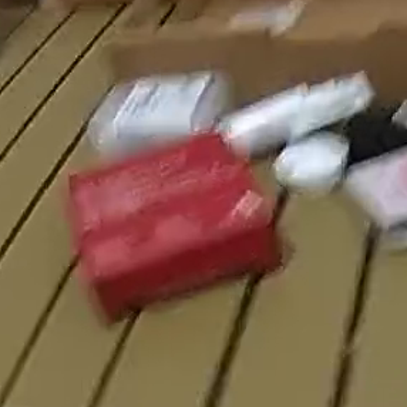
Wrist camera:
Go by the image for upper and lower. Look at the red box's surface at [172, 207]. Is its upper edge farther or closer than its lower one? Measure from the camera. farther
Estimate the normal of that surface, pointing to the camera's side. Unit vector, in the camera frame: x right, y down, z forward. x=-0.20, y=-0.79, z=-0.57
